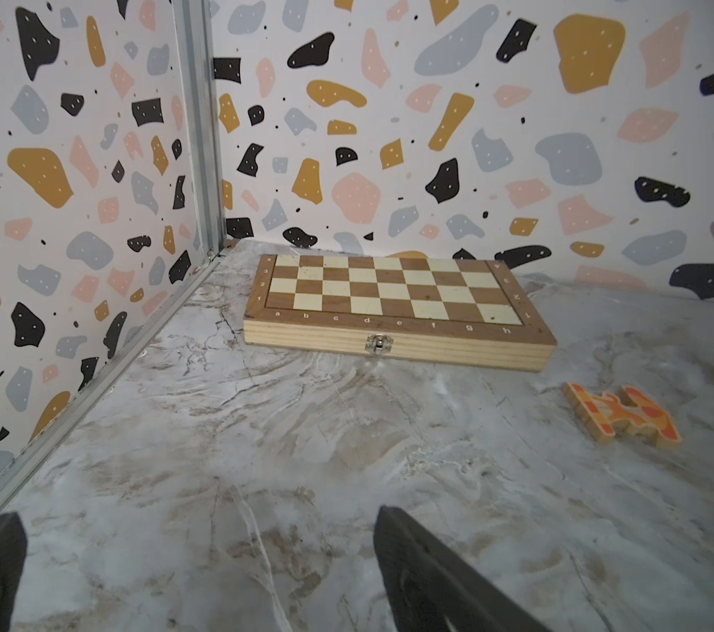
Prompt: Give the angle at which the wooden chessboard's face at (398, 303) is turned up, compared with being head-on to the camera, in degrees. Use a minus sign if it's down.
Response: 56

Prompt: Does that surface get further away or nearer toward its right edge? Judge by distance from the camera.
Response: Further away

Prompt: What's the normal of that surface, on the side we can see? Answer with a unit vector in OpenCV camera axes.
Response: x=0.14, y=-0.80, z=-0.59

